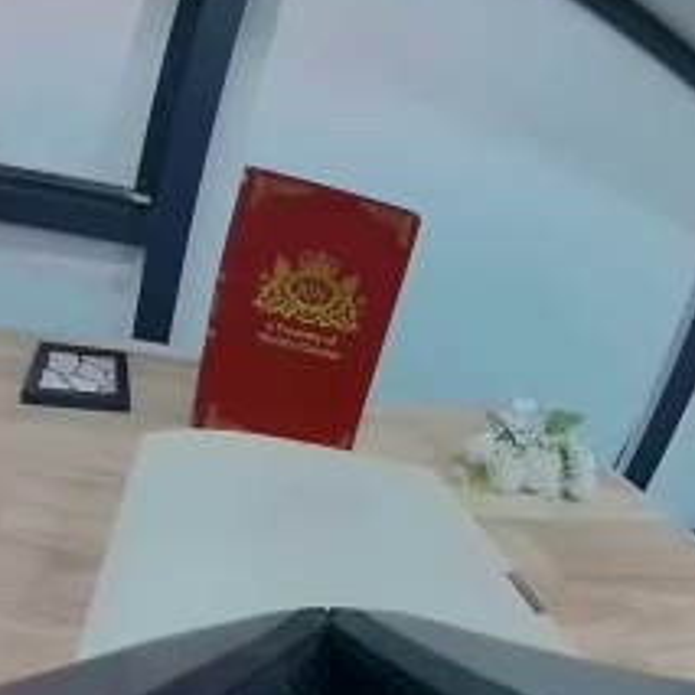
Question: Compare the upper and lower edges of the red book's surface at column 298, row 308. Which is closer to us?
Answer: the upper edge

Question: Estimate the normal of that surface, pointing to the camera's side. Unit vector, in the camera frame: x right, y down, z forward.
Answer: (0.08, 0.26, -0.96)

